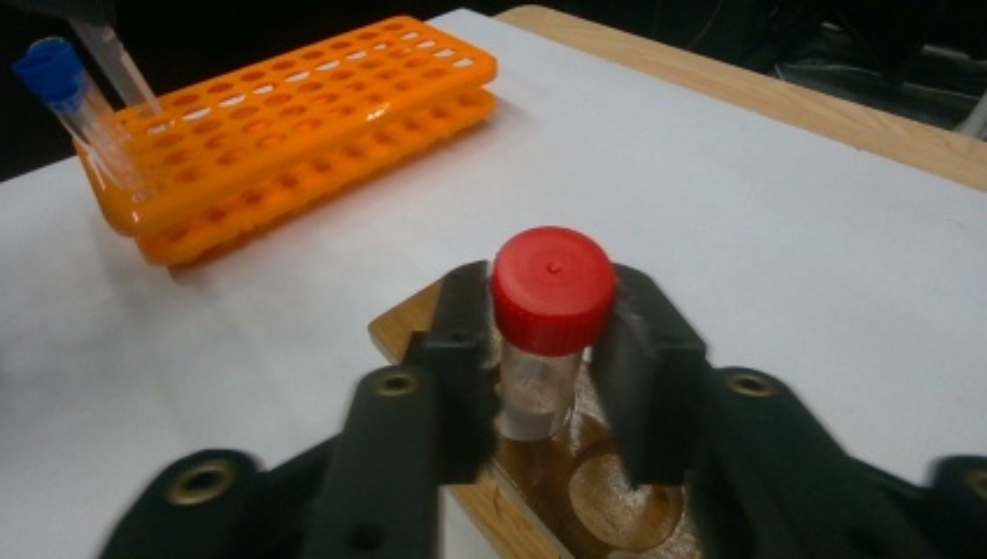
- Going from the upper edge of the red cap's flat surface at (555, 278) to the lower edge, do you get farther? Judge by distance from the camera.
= Nope
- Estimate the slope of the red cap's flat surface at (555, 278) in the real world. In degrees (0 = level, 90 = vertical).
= 12 degrees
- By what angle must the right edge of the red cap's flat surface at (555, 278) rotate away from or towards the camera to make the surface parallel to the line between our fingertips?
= Turn it 5 degrees towards the camera
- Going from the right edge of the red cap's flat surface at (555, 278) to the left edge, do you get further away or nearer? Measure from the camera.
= Nearer
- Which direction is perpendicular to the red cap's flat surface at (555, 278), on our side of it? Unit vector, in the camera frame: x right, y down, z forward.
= x=0.10, y=-0.57, z=-0.81
